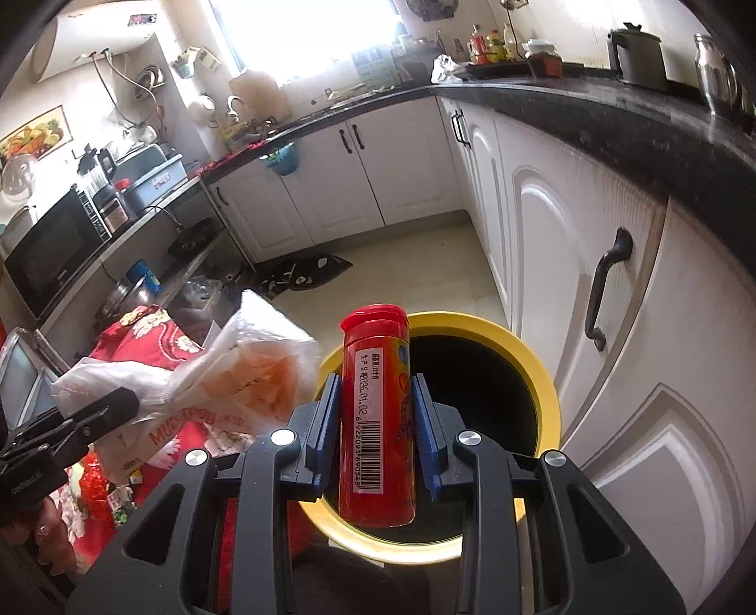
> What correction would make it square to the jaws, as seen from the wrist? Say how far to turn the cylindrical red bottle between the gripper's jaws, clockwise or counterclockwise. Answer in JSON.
{"turn": "none", "degrees": 0}
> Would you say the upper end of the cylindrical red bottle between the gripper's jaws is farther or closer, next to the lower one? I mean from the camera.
farther
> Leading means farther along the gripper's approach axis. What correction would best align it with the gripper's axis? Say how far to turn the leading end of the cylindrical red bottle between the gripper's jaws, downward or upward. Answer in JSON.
{"turn": "down", "degrees": 47}
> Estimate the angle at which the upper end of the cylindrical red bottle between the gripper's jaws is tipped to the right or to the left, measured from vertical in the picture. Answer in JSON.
{"direction": "none", "degrees": 0}
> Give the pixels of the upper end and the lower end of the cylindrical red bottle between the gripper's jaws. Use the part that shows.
(x=376, y=303) and (x=375, y=528)
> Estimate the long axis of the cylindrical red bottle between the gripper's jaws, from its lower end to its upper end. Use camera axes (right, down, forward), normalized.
x=0.00, y=-0.87, z=0.49
